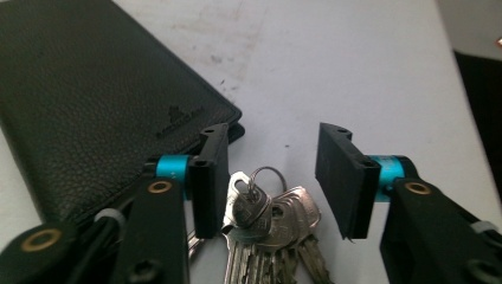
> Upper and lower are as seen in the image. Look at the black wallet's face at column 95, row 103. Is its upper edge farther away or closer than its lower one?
Farther away.
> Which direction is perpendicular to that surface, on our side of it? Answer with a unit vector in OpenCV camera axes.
[0.03, -0.55, -0.83]
